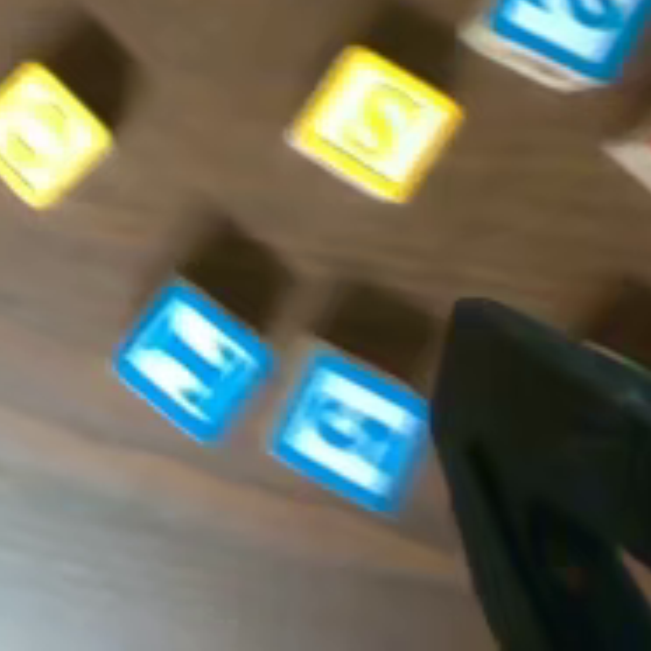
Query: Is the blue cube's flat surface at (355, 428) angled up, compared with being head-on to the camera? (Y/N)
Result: N
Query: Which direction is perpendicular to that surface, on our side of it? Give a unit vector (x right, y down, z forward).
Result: [0.11, 0.13, -0.99]
